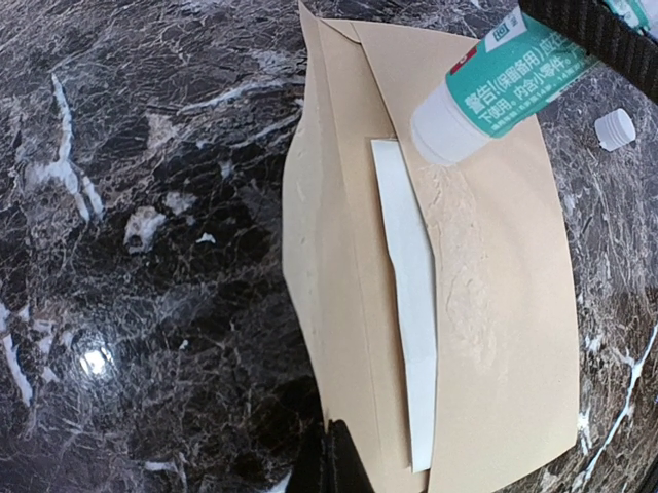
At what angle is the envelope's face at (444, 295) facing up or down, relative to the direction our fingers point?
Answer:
33 degrees up
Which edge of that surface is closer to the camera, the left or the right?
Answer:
Left
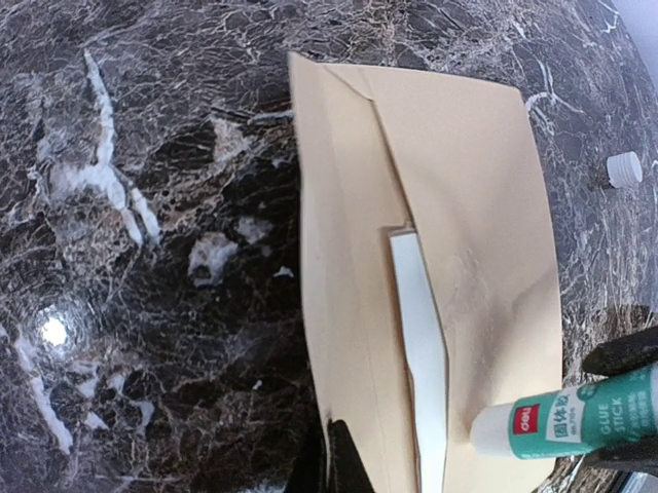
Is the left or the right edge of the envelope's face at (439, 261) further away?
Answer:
Right
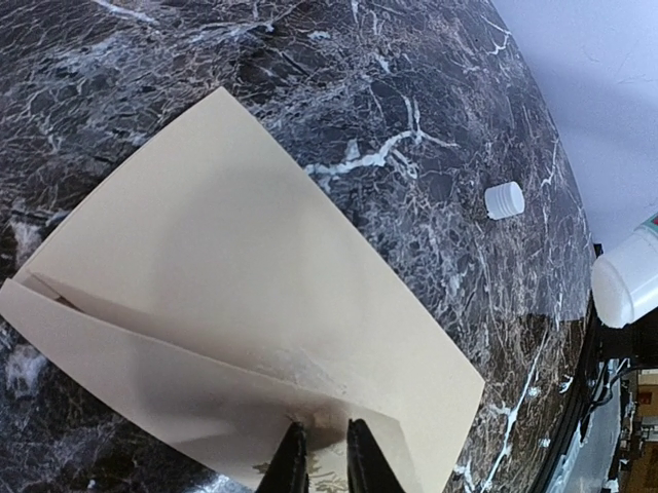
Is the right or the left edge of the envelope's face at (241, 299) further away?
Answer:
Right
